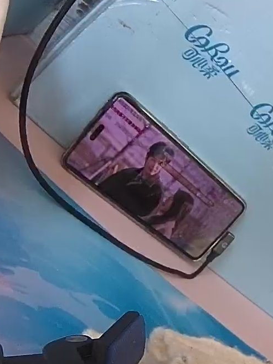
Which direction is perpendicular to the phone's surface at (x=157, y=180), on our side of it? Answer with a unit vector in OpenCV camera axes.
[0.24, 0.33, -0.91]
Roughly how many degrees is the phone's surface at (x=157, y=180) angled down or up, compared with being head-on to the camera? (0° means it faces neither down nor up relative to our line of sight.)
20 degrees down.
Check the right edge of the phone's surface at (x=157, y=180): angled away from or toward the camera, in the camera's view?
Away from the camera.
